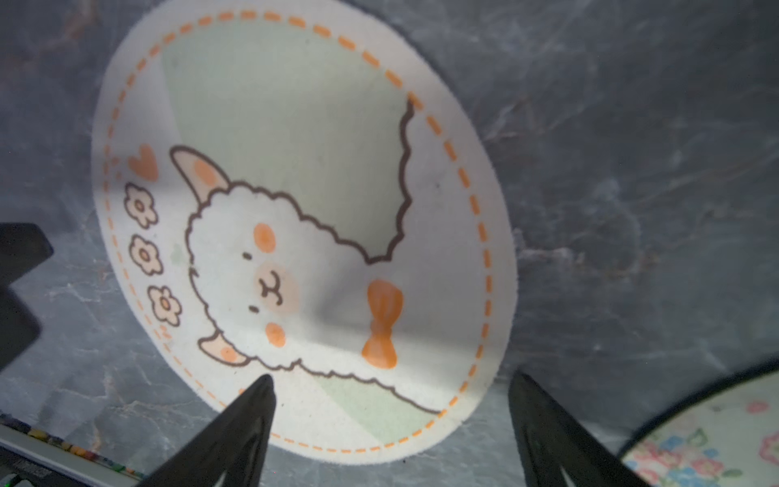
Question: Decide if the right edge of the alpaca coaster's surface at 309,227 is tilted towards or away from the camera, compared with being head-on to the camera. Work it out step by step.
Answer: Normal (right, down, forward): x=-0.24, y=0.32, z=-0.92
Result: towards

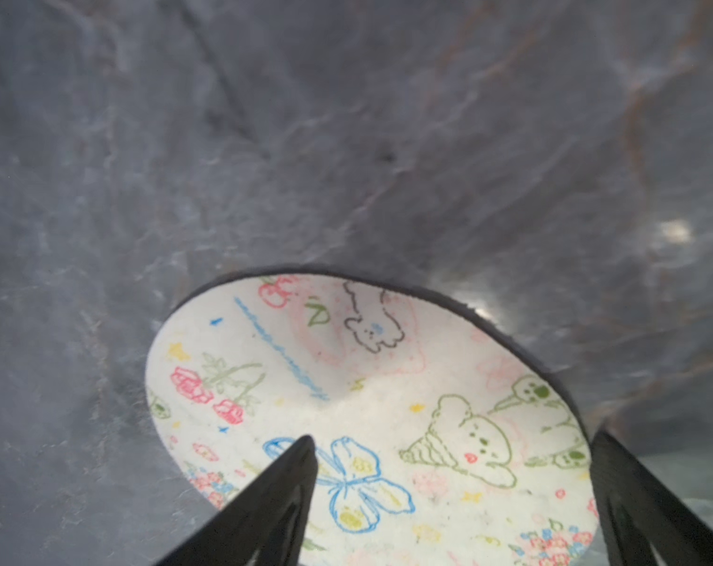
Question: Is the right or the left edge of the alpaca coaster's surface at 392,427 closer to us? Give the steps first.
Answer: Normal (right, down, forward): x=-0.43, y=0.43, z=-0.79
Result: right

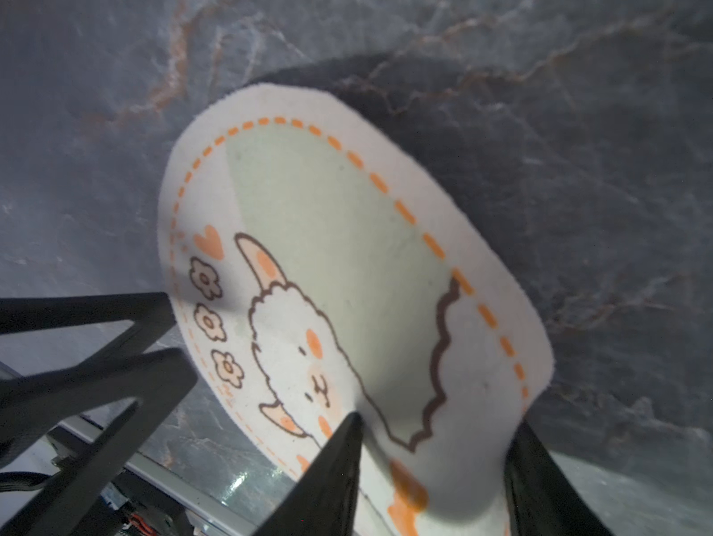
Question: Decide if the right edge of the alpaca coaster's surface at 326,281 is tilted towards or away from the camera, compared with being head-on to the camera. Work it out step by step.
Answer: Normal (right, down, forward): x=-0.61, y=0.31, z=-0.73
Result: towards

